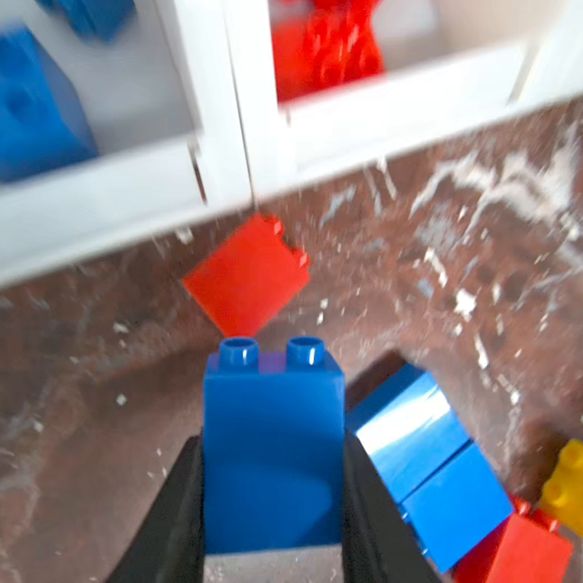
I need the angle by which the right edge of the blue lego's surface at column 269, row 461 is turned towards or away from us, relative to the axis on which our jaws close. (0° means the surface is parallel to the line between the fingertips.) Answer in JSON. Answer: {"direction": "away", "degrees": 3}
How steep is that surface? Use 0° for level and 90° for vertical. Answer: 6°
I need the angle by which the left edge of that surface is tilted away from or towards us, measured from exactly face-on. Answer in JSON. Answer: {"direction": "towards", "degrees": 4}
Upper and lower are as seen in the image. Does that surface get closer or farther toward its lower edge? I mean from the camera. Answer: farther
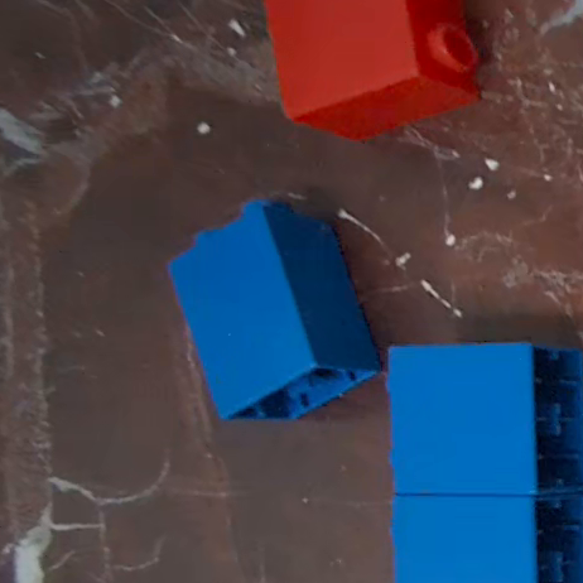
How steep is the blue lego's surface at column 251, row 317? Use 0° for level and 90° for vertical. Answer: 0°
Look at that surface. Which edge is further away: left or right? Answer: left
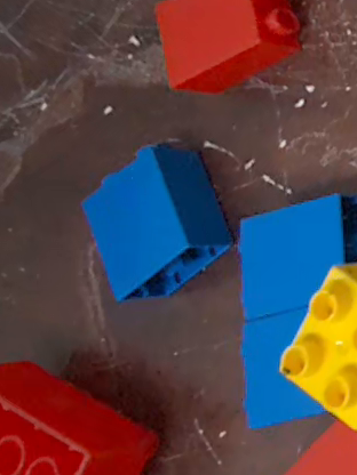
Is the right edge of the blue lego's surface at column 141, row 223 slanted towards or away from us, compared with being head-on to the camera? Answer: towards
